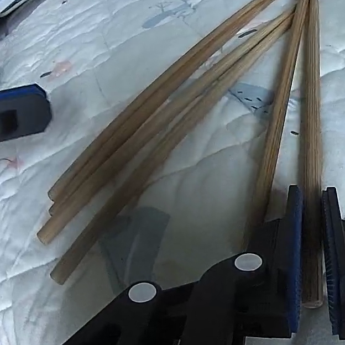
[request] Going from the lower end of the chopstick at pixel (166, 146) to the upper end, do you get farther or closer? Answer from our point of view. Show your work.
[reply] Ends: upper (292, 18); lower (55, 281)
Axis, lower to upper (right, down, forward): [0.64, -0.73, 0.24]
Result: farther
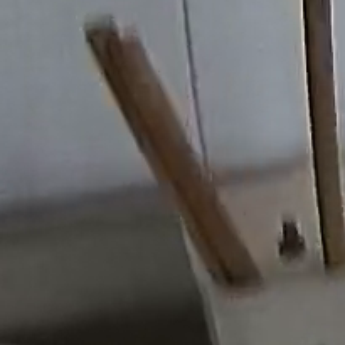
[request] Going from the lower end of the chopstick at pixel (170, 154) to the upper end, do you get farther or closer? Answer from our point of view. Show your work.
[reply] Ends: upper (100, 16); lower (246, 290)
Axis, lower to upper (right, down, forward): [-0.36, -0.63, -0.69]
Result: closer
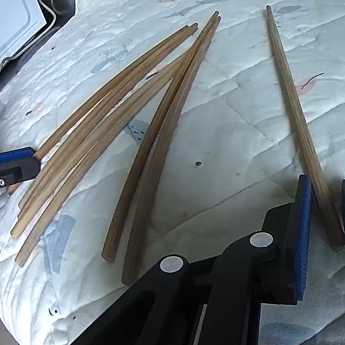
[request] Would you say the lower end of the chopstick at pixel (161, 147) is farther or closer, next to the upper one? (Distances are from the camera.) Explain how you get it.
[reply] Ends: lower (127, 285); upper (218, 15)
Axis, upper to lower (right, down, forward): [-0.25, 0.83, -0.50]
Result: closer
